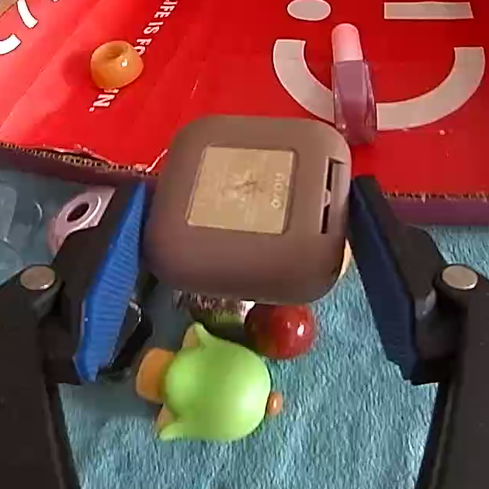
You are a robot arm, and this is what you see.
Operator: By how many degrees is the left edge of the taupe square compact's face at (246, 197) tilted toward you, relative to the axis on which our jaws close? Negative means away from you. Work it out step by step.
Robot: Normal (right, down, forward): x=-0.14, y=-0.30, z=-0.94
Line between the fingertips: x=1.00, y=0.00, z=0.00
Result: -8
